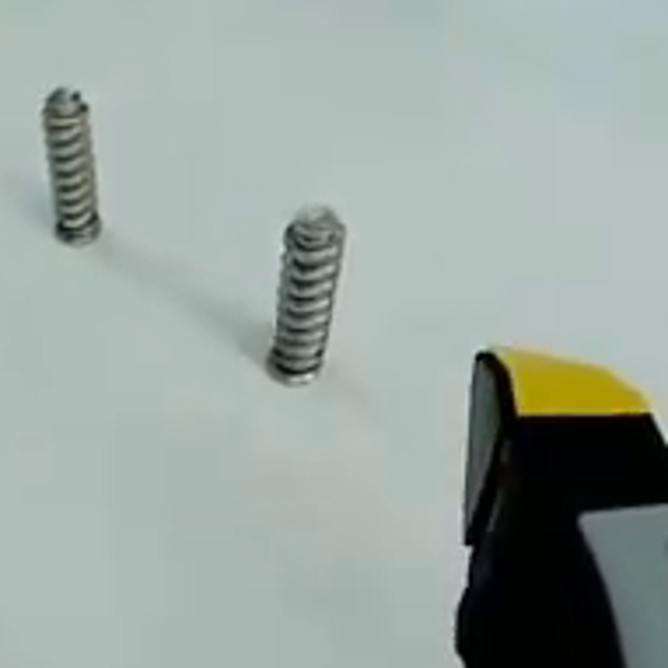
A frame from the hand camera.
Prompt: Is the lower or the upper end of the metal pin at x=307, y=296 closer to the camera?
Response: The upper end

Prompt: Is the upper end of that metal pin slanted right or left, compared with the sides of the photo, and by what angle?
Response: Right by 8 degrees

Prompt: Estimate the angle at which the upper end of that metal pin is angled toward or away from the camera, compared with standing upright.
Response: Away from the camera by 1 degree

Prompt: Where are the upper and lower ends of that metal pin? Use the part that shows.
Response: x=317, y=207 and x=294, y=383

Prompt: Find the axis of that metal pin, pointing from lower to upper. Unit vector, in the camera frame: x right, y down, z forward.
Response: (0.11, -0.69, -0.72)

